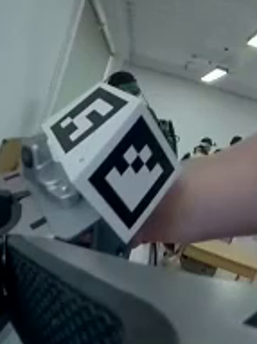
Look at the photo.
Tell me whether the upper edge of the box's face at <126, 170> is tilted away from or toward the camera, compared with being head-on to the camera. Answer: toward
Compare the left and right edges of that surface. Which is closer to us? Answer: left
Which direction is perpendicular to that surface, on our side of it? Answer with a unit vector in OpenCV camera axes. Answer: x=0.66, y=0.22, z=-0.71
